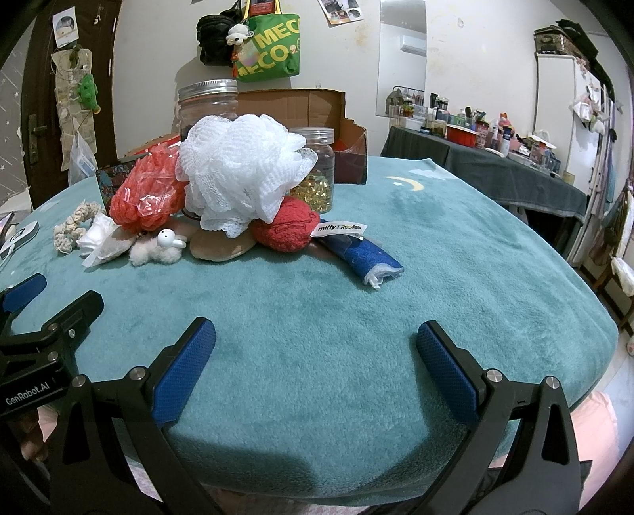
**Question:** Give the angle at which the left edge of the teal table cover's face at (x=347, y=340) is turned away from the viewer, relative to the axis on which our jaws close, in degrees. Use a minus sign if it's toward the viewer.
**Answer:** -1

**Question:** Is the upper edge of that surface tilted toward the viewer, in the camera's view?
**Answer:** No

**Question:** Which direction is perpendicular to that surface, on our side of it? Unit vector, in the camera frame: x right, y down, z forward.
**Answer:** [0.02, -0.83, -0.56]

